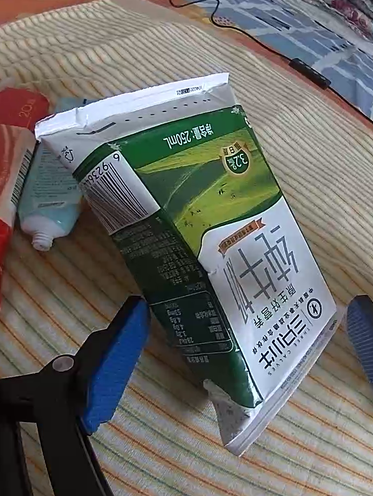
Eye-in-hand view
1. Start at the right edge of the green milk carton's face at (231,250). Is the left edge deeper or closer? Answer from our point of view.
Closer.
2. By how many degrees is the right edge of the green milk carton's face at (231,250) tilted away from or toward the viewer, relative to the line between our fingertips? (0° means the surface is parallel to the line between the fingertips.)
Away by 42°.
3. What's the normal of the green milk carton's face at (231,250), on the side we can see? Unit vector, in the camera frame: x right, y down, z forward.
(0.52, -0.15, -0.84)
